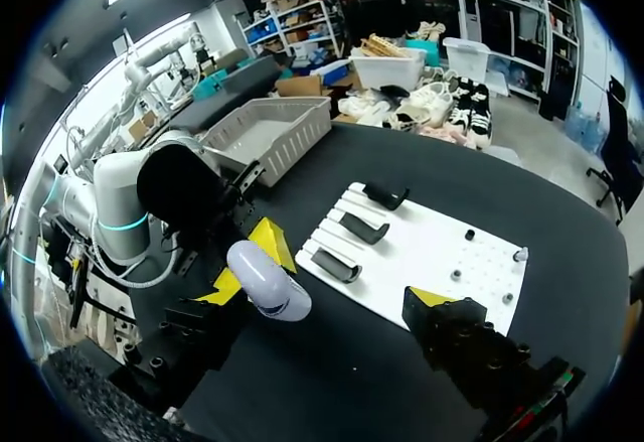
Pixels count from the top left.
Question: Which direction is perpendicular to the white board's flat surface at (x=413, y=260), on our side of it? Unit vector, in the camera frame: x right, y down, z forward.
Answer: (-0.29, -0.54, -0.79)

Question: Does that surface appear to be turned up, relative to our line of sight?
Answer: Yes.

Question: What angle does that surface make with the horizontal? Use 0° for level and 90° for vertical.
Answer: 1 deg.

